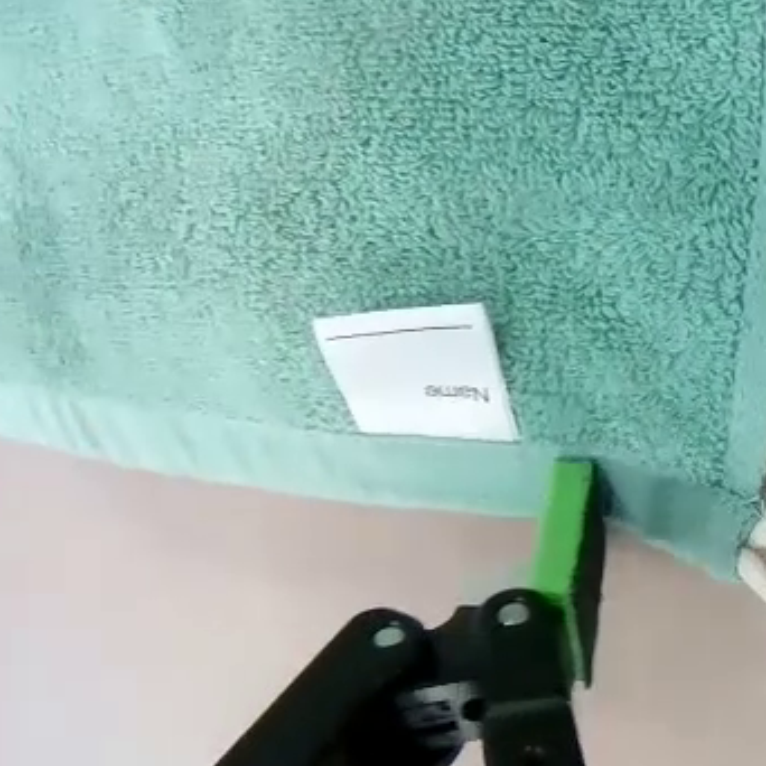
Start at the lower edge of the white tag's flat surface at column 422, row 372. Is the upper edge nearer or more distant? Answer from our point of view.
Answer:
Nearer.
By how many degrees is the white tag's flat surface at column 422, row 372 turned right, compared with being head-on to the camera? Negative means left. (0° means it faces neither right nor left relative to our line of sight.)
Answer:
-22
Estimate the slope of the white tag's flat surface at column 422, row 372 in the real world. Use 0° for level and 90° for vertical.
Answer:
1 deg.
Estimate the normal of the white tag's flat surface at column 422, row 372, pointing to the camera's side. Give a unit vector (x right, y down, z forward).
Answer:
(-0.38, 0.43, -0.82)
